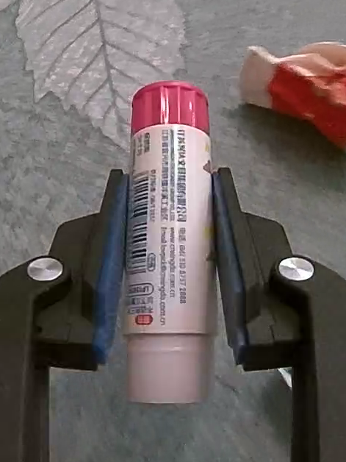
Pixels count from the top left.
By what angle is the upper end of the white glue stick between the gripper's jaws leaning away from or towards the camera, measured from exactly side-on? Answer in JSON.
{"direction": "away", "degrees": 13}
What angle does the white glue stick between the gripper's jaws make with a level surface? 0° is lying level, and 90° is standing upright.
8 degrees.
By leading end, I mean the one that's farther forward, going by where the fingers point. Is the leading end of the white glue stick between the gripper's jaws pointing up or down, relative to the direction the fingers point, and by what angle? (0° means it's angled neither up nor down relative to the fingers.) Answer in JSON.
{"direction": "up", "degrees": 41}
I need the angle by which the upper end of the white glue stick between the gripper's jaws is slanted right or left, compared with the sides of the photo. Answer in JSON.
{"direction": "none", "degrees": 0}
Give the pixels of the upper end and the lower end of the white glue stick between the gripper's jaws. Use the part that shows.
(170, 82) and (170, 403)
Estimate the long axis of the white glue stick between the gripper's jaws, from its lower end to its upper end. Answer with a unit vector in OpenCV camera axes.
(0.00, -0.98, 0.22)
